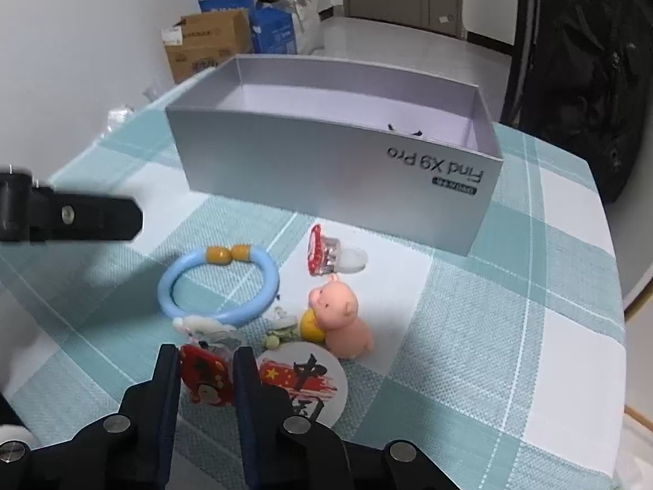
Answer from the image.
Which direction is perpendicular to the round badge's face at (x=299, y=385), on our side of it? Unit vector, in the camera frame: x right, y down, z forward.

[-0.01, -0.62, -0.79]

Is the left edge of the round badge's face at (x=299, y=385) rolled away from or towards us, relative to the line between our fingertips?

Away

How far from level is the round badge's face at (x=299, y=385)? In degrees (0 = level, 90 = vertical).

6 degrees

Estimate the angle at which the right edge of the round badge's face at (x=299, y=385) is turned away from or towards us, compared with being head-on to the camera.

3 degrees towards

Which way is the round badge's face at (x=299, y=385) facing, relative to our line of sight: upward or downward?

Up

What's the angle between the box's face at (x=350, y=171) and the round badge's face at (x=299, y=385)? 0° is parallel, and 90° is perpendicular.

85 degrees

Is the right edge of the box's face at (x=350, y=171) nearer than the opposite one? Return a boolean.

True

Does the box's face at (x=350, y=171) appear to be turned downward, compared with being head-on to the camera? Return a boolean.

True

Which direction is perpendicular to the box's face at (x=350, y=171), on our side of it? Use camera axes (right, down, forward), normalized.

[-0.29, 0.69, -0.66]

